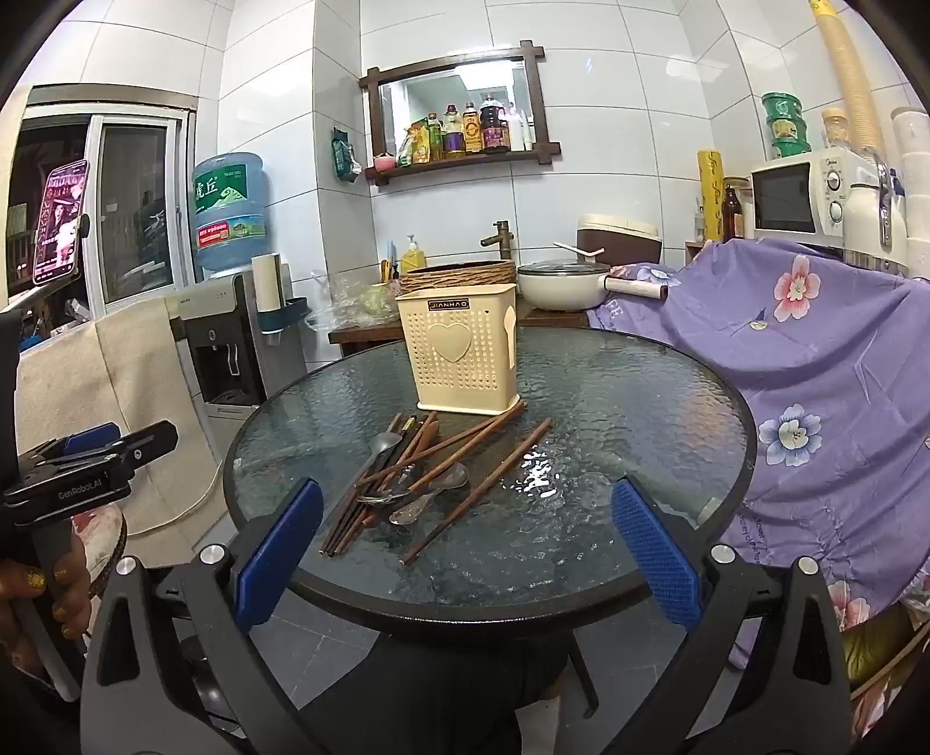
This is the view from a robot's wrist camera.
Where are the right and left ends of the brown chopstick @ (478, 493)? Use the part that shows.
(551, 419) and (401, 562)
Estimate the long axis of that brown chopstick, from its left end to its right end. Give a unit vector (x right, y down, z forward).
x=0.61, y=-0.37, z=0.70
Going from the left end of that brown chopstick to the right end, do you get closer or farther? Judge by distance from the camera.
farther
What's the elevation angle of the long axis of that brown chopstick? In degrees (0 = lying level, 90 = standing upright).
2 degrees
